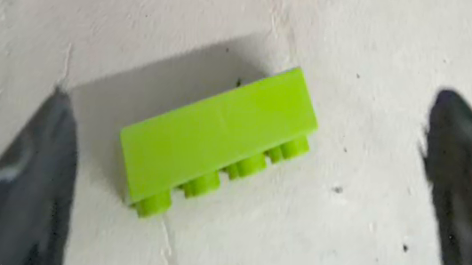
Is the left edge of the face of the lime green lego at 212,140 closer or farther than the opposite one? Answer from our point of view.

Closer.

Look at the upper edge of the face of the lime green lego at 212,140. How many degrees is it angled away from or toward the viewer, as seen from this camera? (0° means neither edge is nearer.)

Away by 5 degrees.

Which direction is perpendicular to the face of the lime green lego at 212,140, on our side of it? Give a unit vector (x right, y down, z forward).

(0.20, -0.10, -0.97)

